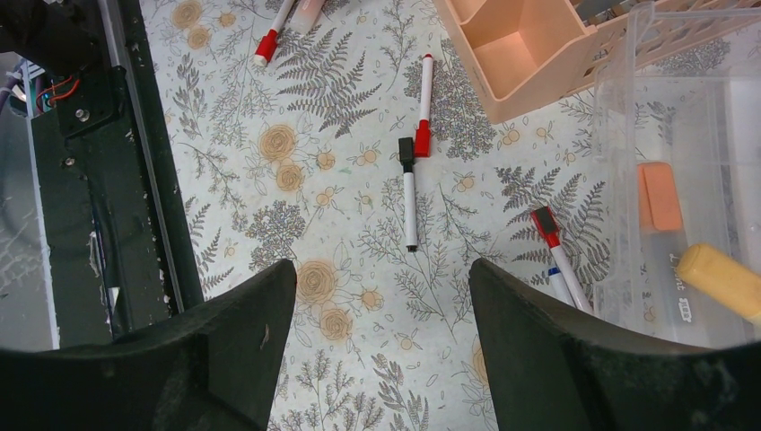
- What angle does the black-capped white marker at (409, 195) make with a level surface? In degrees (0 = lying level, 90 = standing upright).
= 2°
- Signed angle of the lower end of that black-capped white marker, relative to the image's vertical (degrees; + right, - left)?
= 3
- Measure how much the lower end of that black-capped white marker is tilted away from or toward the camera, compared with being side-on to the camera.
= Toward by 16°
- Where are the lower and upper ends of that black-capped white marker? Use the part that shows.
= (412, 251) and (406, 137)
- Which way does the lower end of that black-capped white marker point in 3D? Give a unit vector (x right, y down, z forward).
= (0.03, 0.97, -0.22)
